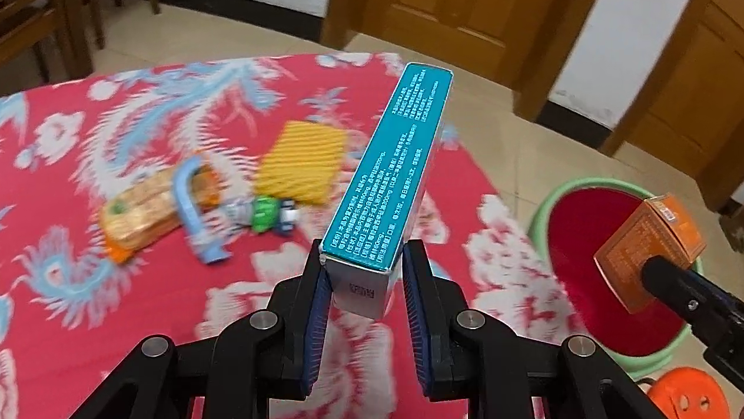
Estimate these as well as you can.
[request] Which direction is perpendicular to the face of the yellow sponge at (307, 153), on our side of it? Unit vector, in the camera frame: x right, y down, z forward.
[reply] (0.17, -0.54, -0.83)
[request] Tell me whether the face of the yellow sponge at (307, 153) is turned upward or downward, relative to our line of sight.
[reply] upward
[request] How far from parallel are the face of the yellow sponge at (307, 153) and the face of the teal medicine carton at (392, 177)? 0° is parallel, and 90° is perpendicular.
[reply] 12 deg
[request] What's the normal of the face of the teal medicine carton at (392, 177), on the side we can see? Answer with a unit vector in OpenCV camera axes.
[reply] (-0.03, -0.51, -0.86)
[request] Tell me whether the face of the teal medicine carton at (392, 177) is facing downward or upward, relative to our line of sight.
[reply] upward
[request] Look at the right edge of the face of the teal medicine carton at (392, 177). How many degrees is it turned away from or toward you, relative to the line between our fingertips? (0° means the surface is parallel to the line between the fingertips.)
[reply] toward me by 3 deg
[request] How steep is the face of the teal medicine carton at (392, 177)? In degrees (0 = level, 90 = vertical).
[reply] 14 deg
